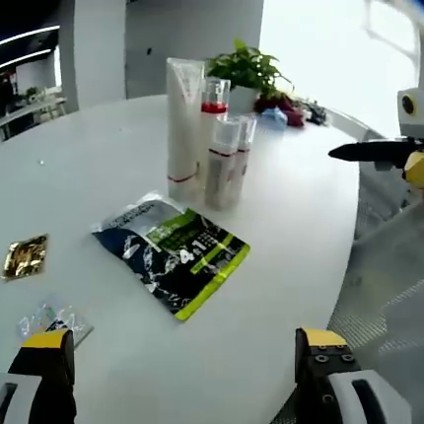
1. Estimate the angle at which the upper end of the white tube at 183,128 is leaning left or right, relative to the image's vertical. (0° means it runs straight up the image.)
1 degree right
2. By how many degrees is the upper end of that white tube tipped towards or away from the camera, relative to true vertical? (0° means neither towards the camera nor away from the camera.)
2 degrees away
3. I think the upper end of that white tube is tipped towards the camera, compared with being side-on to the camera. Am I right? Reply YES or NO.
YES
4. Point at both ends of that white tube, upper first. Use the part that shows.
184,58 and 182,200
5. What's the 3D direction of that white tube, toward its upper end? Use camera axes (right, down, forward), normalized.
(0.11, -0.79, -0.60)
